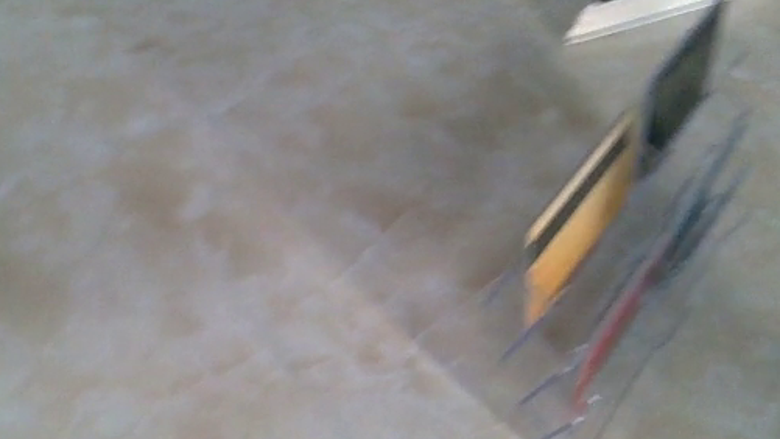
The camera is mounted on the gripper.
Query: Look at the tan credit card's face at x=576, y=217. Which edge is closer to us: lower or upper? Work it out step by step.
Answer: Normal (right, down, forward): [0.81, 0.27, -0.53]
Result: The upper edge.
